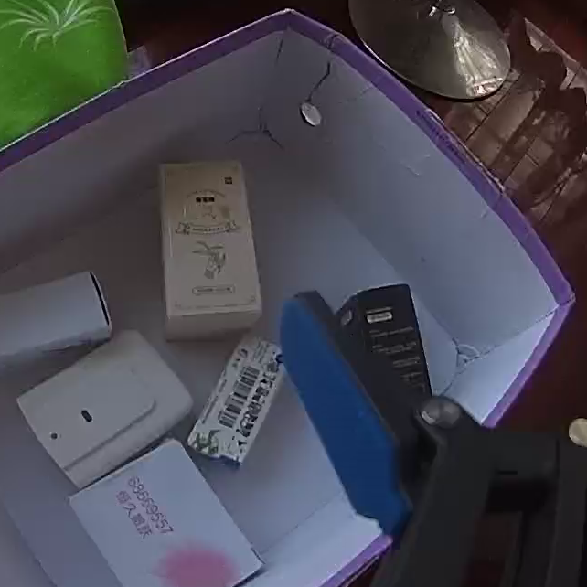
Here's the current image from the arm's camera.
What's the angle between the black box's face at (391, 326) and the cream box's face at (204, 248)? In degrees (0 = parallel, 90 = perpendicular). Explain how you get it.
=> Normal (right, down, forward): x=0.18, y=-0.36, z=-0.91
Other normal: x=0.26, y=-0.33, z=-0.91
Result: 5°.
